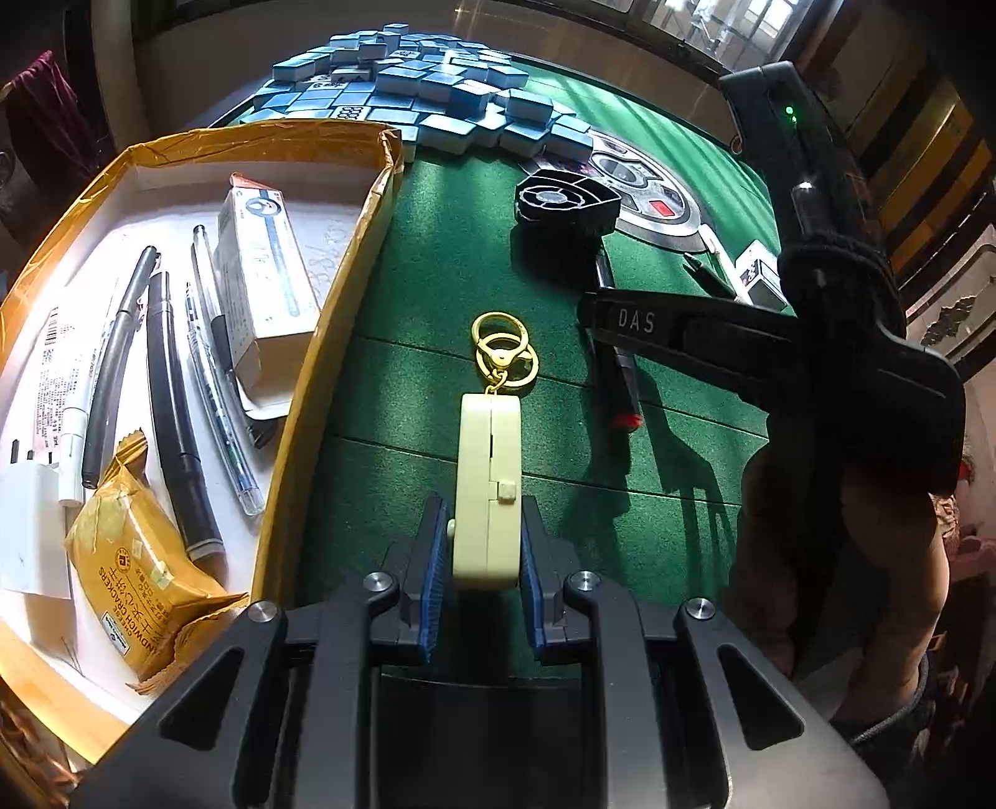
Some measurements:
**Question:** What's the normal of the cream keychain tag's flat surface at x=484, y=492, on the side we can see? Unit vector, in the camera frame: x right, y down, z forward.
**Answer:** x=0.16, y=-0.47, z=-0.87

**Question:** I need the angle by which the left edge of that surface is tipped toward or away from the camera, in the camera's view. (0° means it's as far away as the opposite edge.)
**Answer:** 8° toward

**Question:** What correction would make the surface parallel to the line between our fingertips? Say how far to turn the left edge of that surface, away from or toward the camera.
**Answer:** turn it 6° away from the camera

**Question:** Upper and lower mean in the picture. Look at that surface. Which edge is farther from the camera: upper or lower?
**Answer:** upper

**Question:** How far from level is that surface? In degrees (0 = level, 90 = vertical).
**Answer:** 6°

